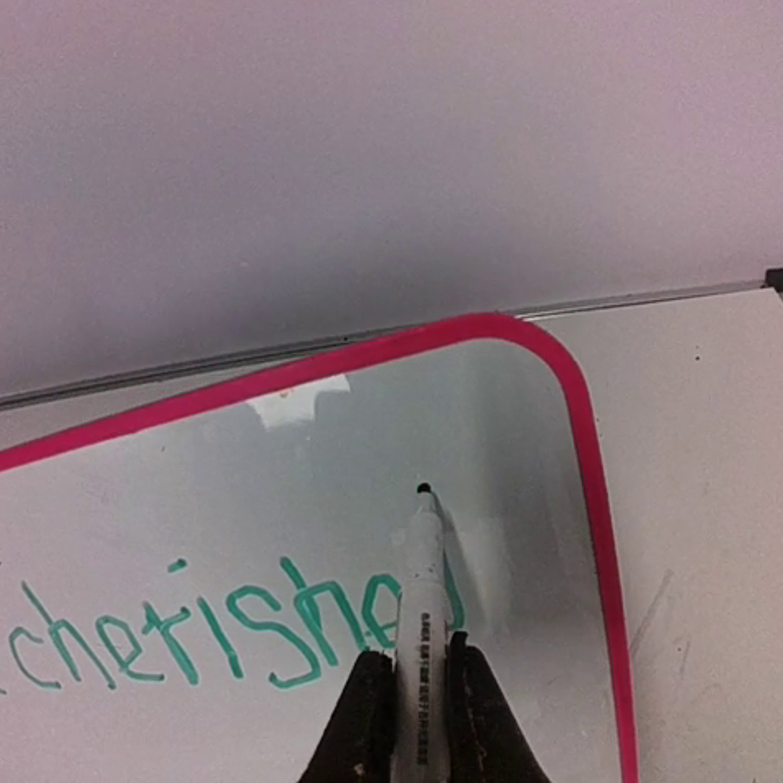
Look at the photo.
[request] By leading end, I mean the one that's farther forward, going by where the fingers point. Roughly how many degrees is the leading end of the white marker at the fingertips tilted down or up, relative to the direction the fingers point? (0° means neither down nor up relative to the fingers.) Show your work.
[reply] Ends: upper (425, 485); lower (419, 782)
Axis, lower to upper (right, down, forward): (0.06, -0.42, 0.90)
Fingers: (0.04, -0.45, 0.89)
Result: 2 degrees down.
